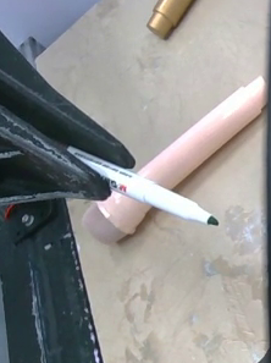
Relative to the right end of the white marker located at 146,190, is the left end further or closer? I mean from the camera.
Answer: further
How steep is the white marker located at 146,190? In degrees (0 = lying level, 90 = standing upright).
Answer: 25 degrees
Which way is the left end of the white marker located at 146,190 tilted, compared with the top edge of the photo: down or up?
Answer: up
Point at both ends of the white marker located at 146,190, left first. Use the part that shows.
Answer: 66,152 and 217,225
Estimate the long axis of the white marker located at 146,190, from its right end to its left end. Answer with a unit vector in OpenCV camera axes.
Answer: [-0.78, -0.38, 0.49]
